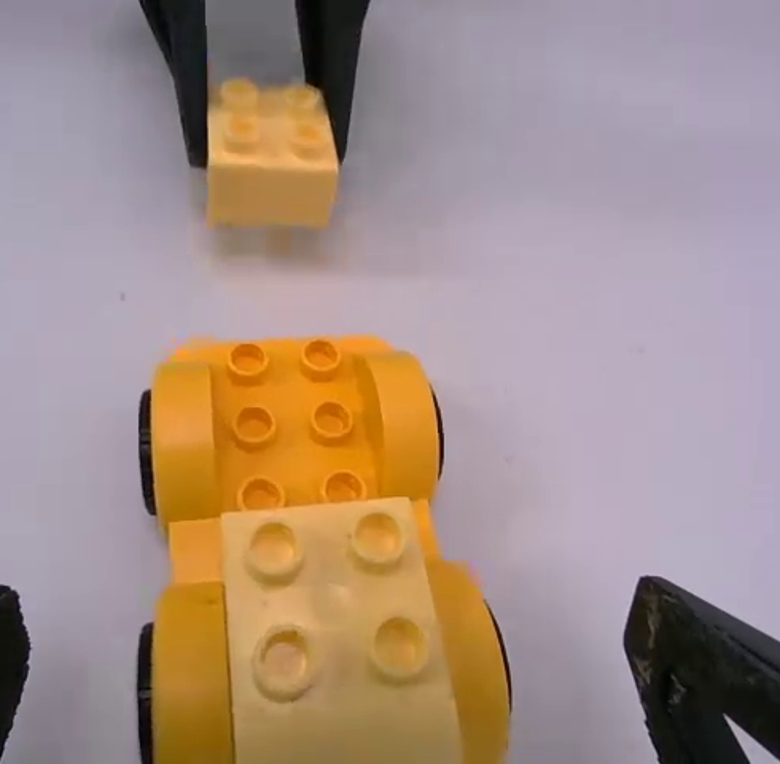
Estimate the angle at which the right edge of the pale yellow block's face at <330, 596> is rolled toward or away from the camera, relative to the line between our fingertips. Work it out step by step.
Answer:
Normal (right, down, forward): [0.14, -0.50, -0.85]
Line between the fingertips: [0.99, -0.01, 0.10]
Result: away by 3 degrees
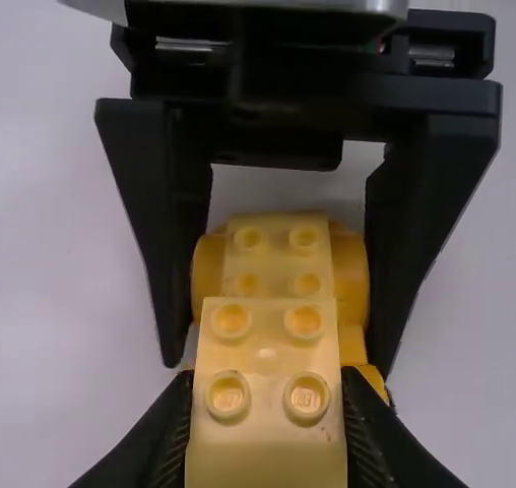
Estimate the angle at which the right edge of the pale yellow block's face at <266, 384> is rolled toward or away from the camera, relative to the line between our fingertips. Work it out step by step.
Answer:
Normal (right, down, forward): [-0.04, -0.58, -0.81]
Line between the fingertips: [1.00, -0.01, -0.04]
Result: 0 degrees
